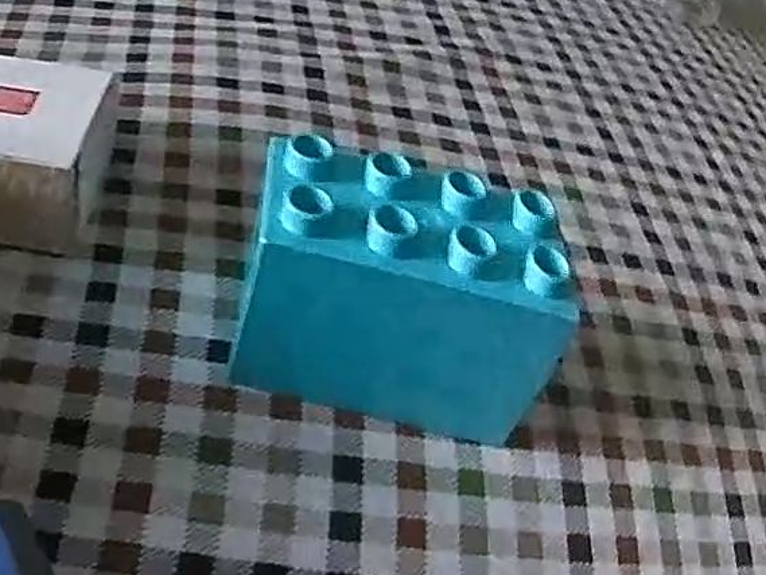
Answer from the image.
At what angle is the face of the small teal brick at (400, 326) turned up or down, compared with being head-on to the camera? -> 45° down
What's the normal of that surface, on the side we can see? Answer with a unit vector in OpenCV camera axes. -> [0.01, 0.68, -0.74]
